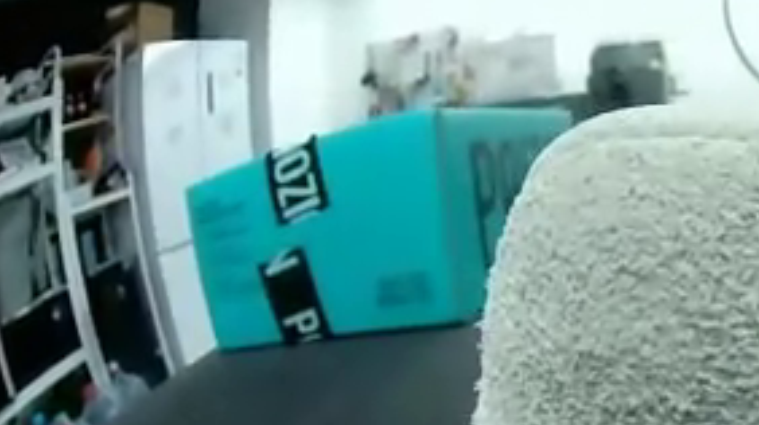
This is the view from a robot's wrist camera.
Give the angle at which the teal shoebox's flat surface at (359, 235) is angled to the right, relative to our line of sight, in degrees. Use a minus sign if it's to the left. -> -33
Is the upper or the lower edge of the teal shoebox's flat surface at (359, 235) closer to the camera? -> The upper edge
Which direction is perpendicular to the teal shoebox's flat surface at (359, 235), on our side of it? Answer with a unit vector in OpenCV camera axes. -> (-0.51, 0.17, -0.85)
